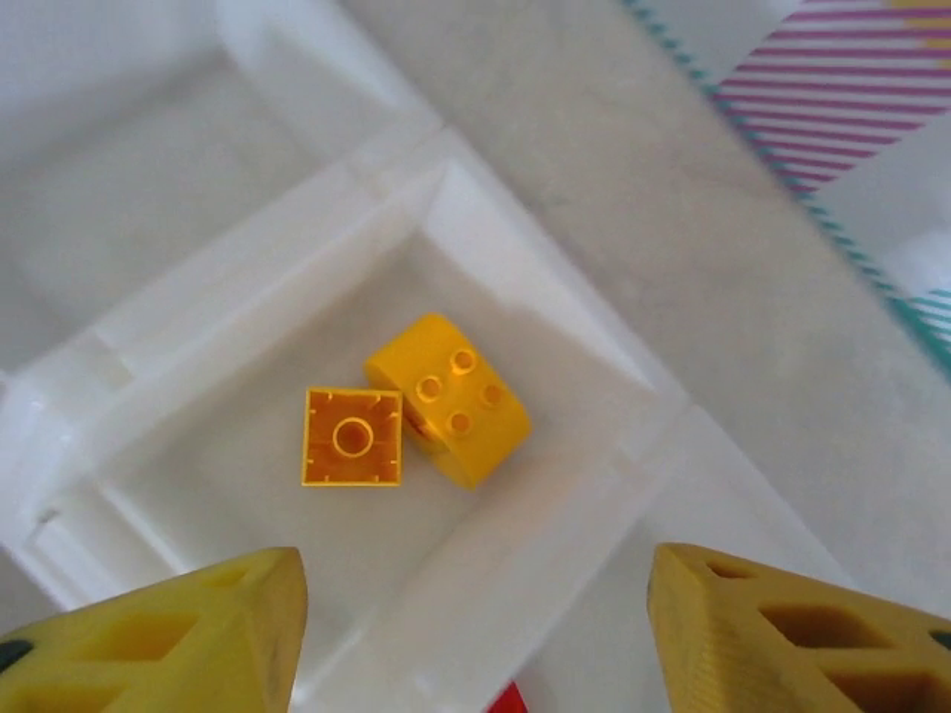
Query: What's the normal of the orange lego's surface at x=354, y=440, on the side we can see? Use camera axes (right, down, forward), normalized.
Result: (0.29, -0.19, -0.94)
